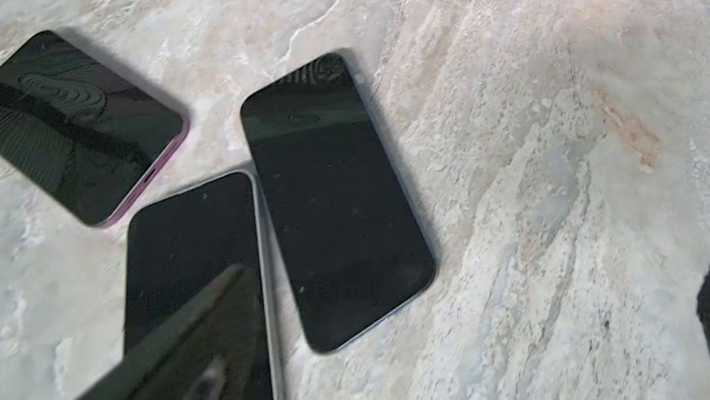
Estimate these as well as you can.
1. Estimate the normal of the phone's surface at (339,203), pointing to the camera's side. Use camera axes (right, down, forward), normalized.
[-0.31, -0.20, -0.93]
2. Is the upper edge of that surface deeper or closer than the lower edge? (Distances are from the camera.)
Deeper
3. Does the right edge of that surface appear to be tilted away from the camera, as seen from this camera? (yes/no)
No
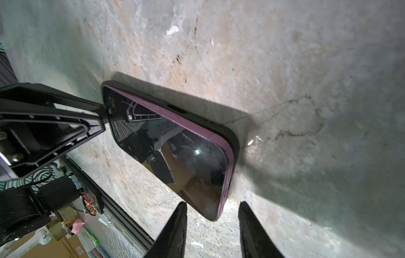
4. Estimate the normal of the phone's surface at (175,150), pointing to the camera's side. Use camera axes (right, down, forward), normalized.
[-0.58, 0.36, -0.73]
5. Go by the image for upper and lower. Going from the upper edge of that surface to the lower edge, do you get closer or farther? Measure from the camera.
Farther
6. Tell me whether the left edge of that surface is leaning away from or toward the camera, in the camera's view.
Away
